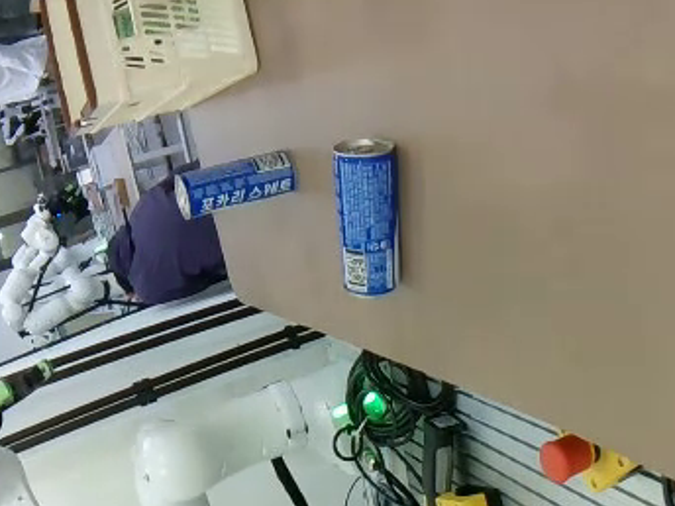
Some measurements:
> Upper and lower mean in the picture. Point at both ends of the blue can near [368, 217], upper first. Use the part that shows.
[360, 139] and [375, 295]
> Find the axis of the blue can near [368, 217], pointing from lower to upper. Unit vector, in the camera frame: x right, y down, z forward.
x=-0.11, y=-0.92, z=-0.38
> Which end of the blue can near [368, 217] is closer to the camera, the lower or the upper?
upper
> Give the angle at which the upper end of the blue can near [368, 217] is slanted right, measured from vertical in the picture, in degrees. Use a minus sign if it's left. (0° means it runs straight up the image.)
-6
